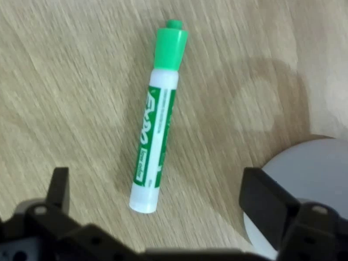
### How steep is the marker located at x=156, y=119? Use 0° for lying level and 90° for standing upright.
3°

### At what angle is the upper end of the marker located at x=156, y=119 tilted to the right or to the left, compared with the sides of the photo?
10° right

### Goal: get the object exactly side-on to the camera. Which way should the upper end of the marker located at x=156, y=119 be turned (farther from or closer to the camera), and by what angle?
turn it 8° farther from the camera

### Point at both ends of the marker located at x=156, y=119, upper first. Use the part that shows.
x=173, y=19 and x=140, y=212

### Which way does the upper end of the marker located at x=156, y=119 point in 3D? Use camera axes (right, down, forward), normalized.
x=0.17, y=-0.97, z=-0.15

